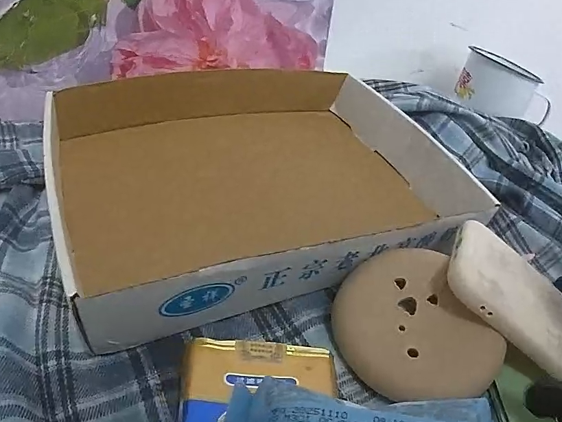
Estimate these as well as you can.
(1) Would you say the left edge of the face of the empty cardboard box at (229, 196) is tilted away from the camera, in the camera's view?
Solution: No
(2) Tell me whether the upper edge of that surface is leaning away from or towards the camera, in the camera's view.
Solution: Away
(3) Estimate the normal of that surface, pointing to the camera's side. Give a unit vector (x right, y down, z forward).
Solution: x=0.21, y=-0.75, z=-0.63
